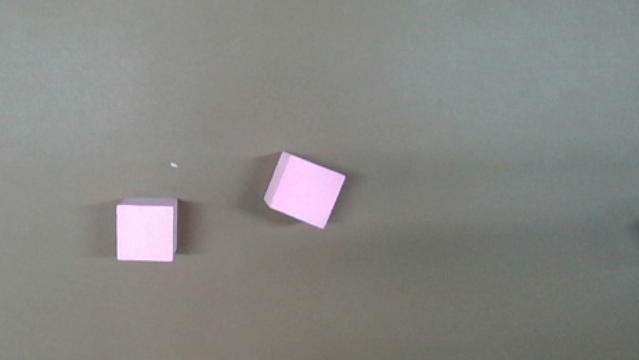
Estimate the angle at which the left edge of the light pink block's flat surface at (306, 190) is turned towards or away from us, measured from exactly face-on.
Towards us by 10 degrees
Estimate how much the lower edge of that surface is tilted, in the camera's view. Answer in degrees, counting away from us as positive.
7
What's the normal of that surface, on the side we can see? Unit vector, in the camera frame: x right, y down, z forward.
[0.19, 0.10, -0.98]
